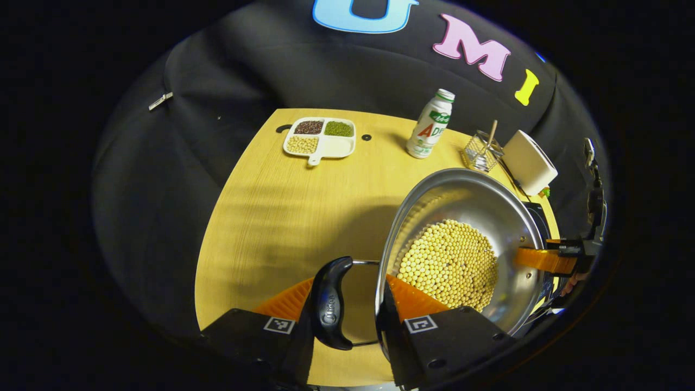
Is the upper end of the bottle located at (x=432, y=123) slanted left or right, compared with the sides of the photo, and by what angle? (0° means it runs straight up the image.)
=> 27° right.
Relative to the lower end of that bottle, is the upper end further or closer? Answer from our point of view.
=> Closer.
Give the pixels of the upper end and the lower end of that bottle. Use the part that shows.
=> (x=447, y=91) and (x=414, y=156)
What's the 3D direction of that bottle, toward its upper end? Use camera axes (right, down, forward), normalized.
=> [0.14, -0.60, -0.79]
